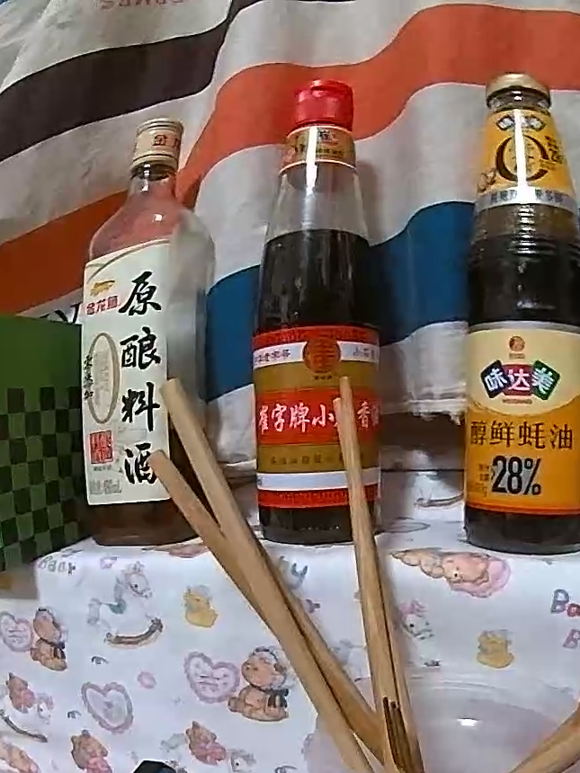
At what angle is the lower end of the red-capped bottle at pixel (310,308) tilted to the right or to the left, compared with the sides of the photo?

4 degrees left.

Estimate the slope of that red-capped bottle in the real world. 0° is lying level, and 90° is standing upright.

87 degrees.

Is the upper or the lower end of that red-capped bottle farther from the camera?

Upper.

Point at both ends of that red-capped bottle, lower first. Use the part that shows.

(303,543) and (332,80)

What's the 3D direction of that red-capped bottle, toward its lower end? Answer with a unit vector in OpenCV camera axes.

(-0.02, 0.99, -0.17)

